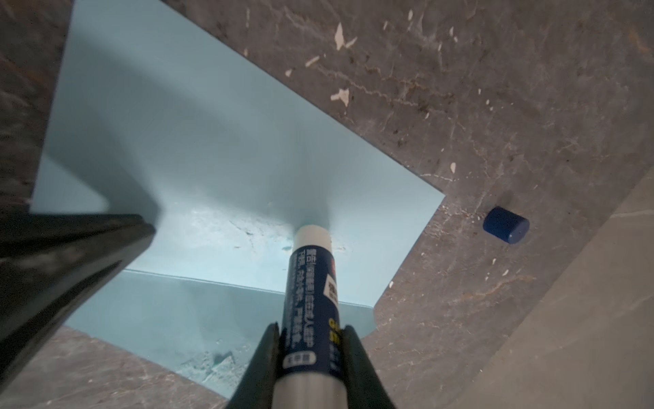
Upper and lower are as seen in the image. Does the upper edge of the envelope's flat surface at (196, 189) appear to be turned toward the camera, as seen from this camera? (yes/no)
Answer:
Yes.
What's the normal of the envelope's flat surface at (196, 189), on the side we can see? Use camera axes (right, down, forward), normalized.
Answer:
[0.41, 0.41, -0.81]
